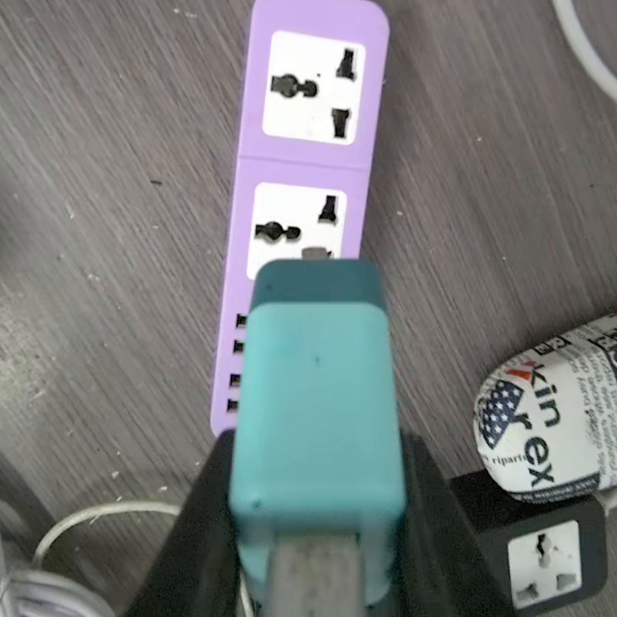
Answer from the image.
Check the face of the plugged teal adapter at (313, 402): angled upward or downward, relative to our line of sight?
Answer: upward
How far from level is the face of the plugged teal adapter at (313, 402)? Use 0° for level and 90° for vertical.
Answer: 57°
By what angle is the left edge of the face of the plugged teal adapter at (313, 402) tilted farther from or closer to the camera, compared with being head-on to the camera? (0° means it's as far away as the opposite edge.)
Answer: closer to the camera by 4°
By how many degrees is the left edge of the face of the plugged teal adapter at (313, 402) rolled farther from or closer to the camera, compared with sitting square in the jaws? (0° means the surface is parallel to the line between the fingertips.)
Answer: closer to the camera by 5°
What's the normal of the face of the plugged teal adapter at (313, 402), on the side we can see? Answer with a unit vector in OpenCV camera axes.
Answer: (0.06, -0.57, -0.82)
